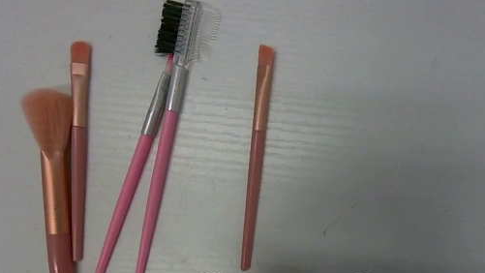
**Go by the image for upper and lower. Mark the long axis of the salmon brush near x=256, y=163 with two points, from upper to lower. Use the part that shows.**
x=268, y=46 and x=245, y=270

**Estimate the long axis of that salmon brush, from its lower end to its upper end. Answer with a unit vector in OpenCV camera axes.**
x=0.11, y=-0.99, z=0.06

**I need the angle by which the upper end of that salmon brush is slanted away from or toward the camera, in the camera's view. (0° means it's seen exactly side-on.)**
0°

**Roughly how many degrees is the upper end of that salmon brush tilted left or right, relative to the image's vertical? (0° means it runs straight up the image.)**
right by 6°

